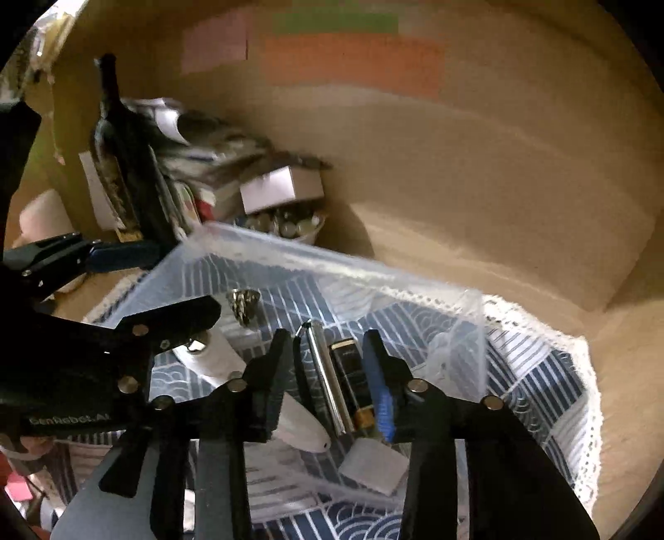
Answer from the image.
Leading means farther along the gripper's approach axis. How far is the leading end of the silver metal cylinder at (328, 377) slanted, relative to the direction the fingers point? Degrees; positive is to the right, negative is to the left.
-18
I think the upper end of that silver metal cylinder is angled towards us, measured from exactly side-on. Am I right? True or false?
False
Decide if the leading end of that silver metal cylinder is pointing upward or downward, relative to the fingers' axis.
Upward
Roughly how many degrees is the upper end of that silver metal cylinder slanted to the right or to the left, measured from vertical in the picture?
To the left by 17 deg
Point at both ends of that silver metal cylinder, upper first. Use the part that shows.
(311, 320) and (346, 434)
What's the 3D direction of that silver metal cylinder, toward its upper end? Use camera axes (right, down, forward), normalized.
x=-0.28, y=-0.70, z=0.66
